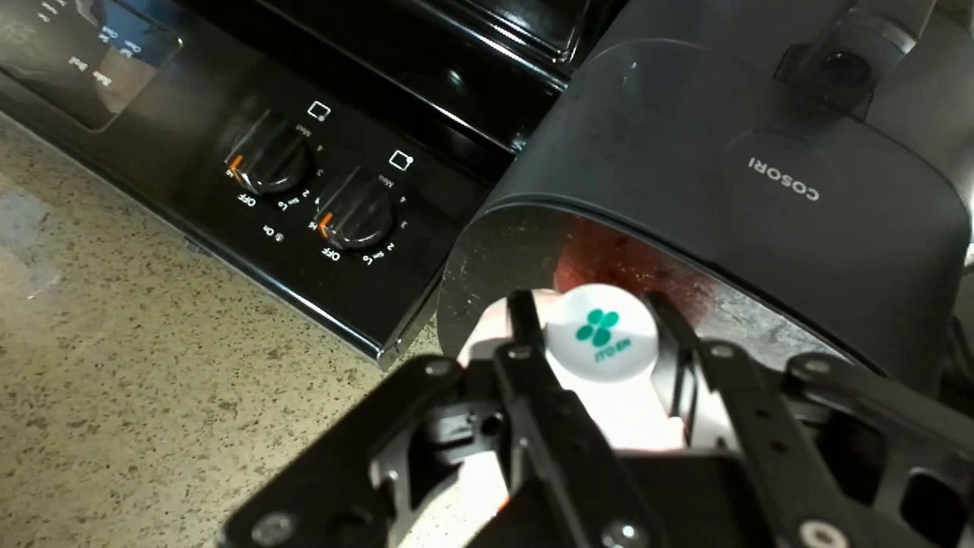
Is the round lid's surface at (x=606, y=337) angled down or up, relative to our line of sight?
up
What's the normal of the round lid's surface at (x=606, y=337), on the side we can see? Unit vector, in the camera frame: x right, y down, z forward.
[-0.07, -0.63, -0.77]
